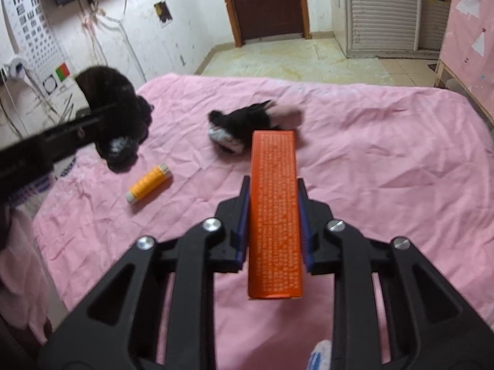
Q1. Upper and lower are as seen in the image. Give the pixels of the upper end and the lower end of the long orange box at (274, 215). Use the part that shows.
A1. (273, 130) and (276, 299)

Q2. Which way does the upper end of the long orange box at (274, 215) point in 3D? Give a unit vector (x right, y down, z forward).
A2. x=0.05, y=-0.92, z=0.39

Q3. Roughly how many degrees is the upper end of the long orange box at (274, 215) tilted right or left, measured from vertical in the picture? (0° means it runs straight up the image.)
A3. 1° left

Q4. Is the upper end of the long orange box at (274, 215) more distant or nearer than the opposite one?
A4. more distant

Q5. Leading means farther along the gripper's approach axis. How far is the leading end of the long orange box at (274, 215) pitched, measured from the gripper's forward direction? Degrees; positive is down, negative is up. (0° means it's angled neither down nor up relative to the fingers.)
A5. -39

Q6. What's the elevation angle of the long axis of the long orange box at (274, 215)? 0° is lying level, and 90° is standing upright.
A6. 8°

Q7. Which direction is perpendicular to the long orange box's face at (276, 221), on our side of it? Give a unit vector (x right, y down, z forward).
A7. x=-0.08, y=-0.39, z=-0.92

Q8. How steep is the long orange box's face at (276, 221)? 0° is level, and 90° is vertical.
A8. 13°

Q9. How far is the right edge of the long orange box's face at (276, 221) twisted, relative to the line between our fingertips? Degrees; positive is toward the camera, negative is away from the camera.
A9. -1

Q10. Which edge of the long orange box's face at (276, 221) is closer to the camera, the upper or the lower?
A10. the lower edge

